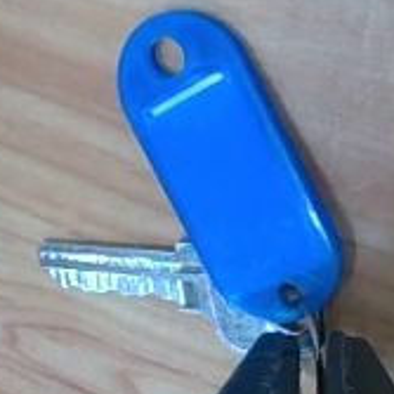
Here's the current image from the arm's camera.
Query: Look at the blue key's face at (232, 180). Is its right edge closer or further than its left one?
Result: Closer
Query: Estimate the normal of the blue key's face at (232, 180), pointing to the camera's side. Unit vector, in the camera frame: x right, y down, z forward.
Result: (-0.40, 0.20, -0.89)
